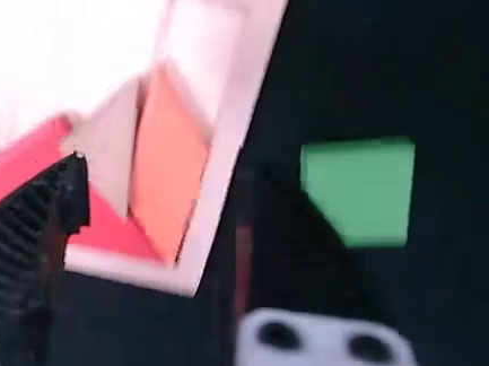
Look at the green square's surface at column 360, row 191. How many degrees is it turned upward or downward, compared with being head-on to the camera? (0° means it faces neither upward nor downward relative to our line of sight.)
down by 30 degrees
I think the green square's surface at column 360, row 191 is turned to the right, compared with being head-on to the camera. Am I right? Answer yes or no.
yes
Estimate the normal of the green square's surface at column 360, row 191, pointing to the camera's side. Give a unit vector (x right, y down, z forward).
(0.17, 0.46, -0.87)
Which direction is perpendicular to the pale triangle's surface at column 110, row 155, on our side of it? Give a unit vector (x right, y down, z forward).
(0.19, 0.44, -0.88)
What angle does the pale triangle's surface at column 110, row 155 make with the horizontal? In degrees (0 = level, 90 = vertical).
3 degrees
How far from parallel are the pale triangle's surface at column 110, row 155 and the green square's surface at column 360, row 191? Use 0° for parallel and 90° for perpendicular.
2 degrees
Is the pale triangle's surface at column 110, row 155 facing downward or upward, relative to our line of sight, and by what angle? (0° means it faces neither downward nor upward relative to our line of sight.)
down by 23 degrees
